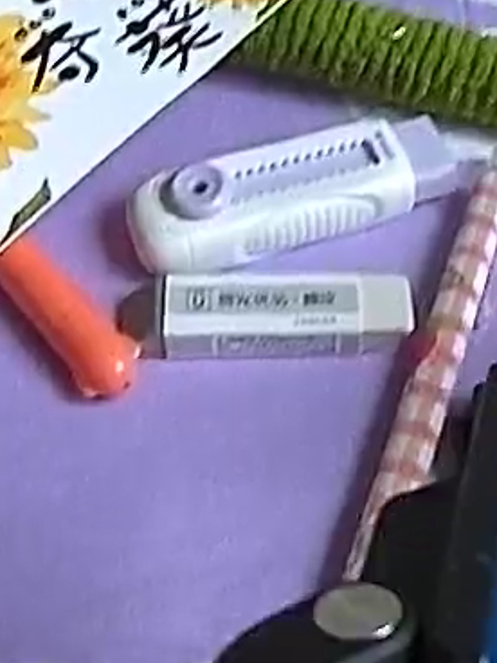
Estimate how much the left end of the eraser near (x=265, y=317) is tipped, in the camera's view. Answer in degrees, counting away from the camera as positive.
0
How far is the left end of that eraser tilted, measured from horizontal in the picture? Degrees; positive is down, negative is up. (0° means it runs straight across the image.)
2
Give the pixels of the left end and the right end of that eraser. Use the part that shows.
(x=118, y=322) and (x=412, y=311)
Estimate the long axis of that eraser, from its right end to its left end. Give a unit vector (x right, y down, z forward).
(-1.00, 0.05, 0.02)
